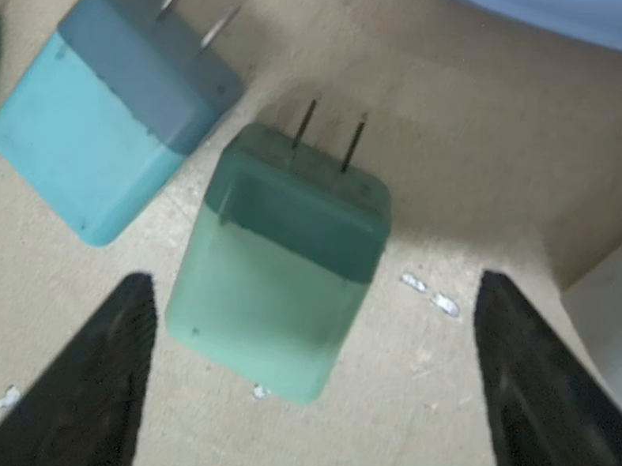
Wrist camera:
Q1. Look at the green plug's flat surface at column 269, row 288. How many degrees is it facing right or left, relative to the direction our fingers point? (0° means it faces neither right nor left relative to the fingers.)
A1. left by 9°

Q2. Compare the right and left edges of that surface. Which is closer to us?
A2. right

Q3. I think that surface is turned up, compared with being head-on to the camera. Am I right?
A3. no

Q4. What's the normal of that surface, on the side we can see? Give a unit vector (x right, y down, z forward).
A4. x=-0.15, y=0.44, z=-0.89

